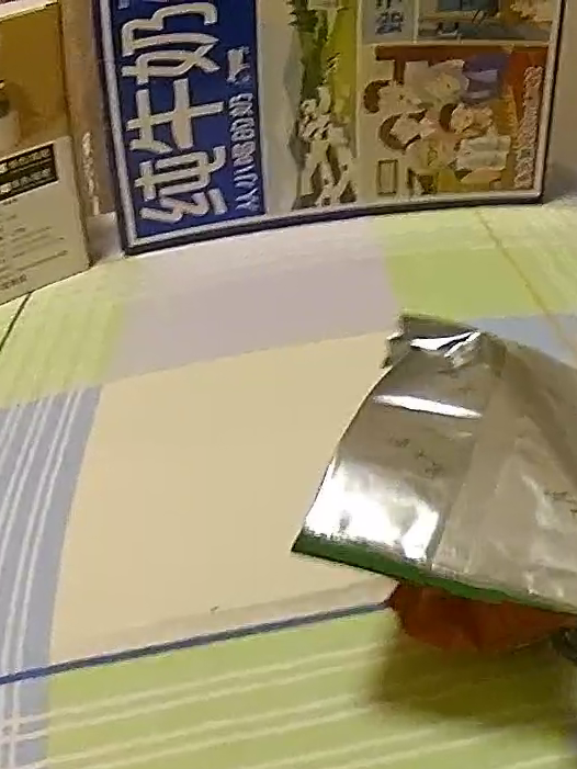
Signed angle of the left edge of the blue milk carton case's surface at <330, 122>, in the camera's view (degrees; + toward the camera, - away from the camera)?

9

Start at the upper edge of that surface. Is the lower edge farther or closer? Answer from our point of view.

Farther.

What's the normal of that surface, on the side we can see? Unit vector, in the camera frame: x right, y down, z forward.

x=0.13, y=0.49, z=-0.86

